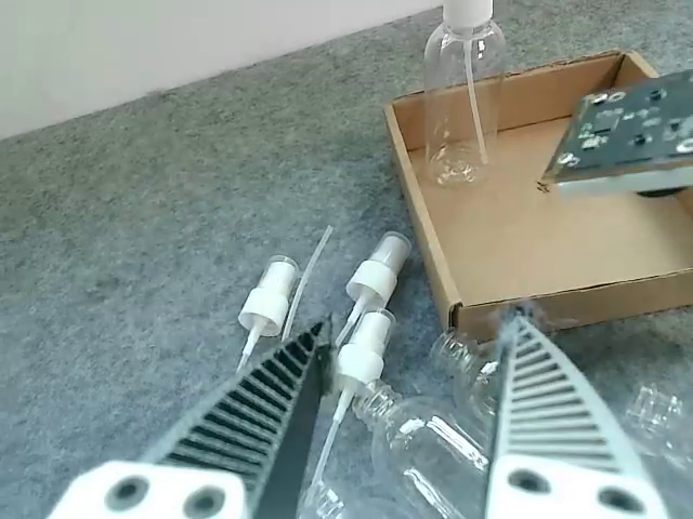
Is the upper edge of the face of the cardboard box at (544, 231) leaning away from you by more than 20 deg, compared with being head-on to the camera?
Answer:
yes
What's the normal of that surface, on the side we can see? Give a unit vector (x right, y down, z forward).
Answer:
x=-0.14, y=-0.59, z=-0.79
